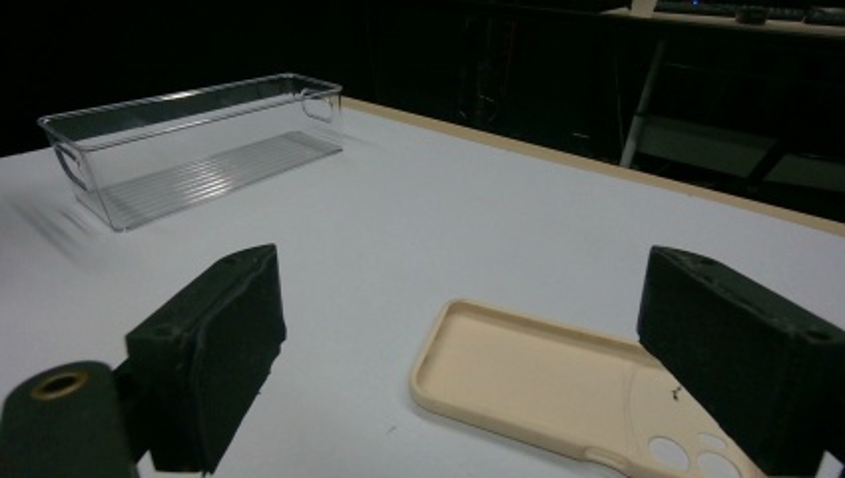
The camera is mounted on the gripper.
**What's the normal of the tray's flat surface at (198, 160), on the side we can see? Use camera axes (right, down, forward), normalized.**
[0.80, 0.32, -0.51]

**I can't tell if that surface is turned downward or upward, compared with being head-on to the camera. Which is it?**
Down

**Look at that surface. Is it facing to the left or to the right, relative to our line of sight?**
Right

